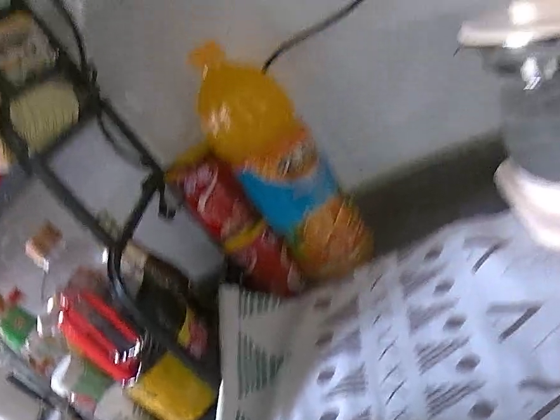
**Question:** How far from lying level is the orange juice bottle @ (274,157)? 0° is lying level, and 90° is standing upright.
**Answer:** 84 degrees.

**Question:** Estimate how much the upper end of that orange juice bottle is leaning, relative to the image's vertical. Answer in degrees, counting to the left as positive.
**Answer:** 35

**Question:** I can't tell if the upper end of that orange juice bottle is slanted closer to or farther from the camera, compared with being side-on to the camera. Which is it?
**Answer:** Closer.

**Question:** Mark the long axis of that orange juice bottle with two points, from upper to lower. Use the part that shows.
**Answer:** (197,48) and (351,271)

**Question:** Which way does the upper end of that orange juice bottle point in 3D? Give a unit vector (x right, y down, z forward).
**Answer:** (-0.55, -0.78, -0.30)

